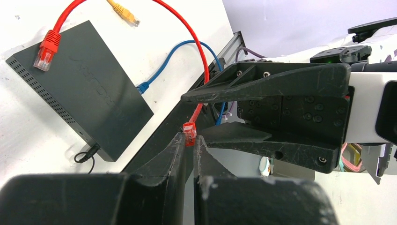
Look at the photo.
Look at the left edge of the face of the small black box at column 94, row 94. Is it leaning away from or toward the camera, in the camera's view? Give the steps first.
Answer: Normal (right, down, forward): [0.82, -0.09, -0.57]
Result: toward
